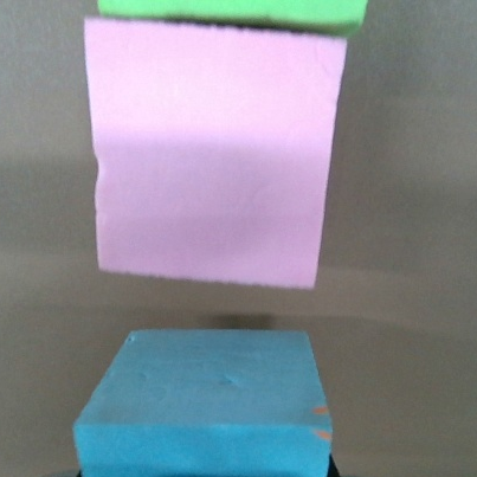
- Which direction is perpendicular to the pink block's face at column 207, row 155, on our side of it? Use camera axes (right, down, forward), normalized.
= x=-0.03, y=0.28, z=-0.96
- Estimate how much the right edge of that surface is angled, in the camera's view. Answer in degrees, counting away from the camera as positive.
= -5
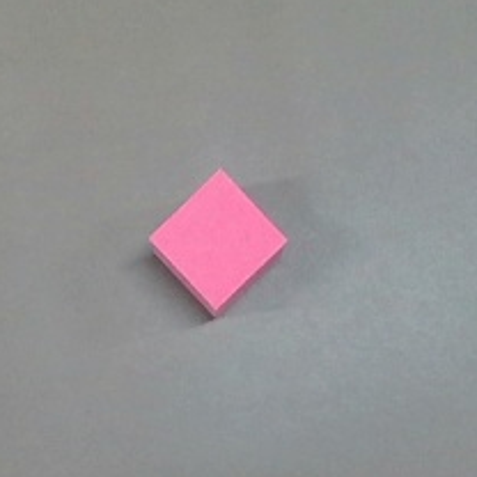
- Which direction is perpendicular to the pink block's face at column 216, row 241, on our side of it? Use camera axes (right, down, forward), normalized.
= x=0.02, y=-0.18, z=-0.98
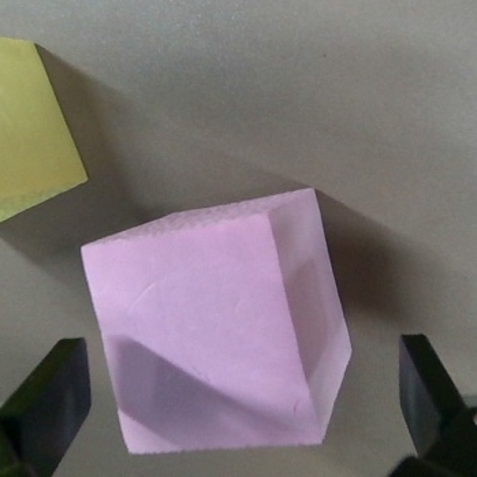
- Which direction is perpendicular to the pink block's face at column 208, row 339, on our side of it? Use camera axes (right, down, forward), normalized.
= x=-0.32, y=0.21, z=-0.92
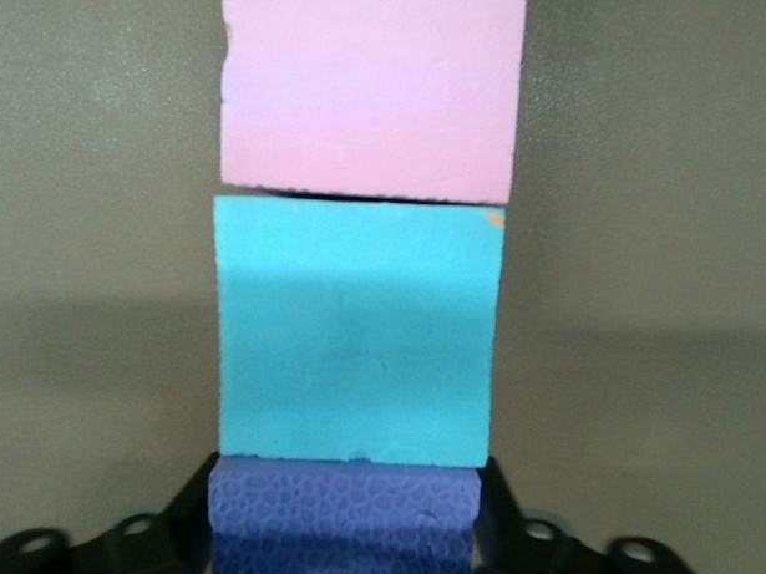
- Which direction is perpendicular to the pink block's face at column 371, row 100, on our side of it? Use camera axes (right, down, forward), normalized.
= x=-0.01, y=0.14, z=-0.99
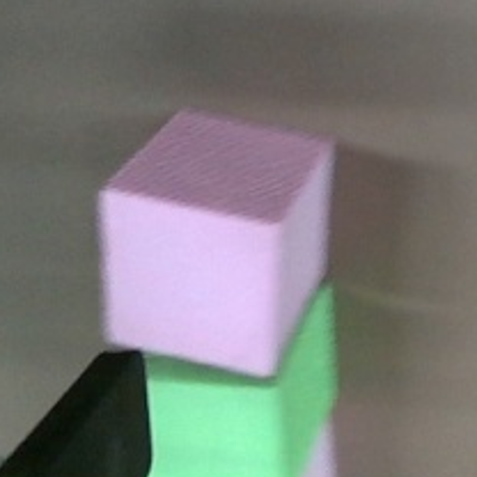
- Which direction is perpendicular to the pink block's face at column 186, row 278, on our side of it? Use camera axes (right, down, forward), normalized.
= x=-0.35, y=0.49, z=-0.80
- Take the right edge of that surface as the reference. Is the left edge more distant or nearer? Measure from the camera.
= More distant
